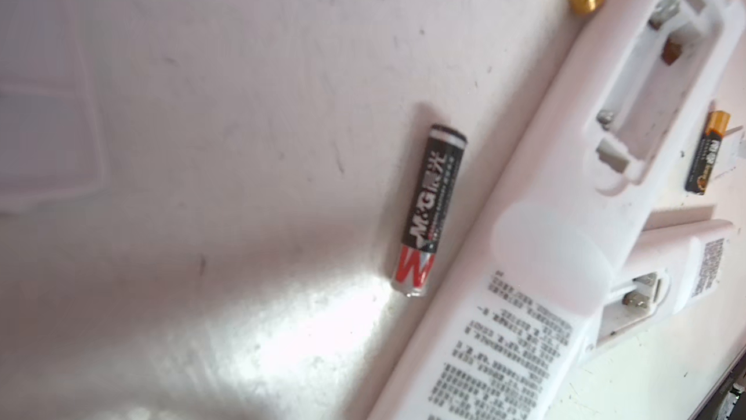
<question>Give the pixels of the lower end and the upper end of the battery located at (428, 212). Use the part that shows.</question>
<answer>(405, 294) and (451, 128)</answer>
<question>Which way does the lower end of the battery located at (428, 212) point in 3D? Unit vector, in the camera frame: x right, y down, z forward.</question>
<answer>x=-0.27, y=0.96, z=0.12</answer>
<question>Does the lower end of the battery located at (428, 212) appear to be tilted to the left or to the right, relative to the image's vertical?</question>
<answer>left</answer>
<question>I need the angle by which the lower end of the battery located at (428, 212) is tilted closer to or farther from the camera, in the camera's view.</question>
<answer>5° farther</answer>
